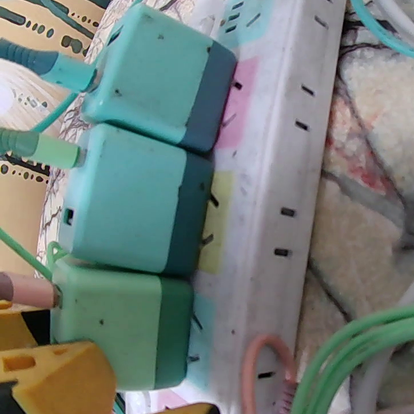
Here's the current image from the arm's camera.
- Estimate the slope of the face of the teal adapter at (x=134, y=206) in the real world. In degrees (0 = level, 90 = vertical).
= 84°
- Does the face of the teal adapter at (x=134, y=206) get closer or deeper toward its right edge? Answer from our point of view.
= Deeper
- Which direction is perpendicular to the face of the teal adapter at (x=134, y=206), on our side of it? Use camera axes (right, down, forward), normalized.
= [0.50, 0.06, -0.87]
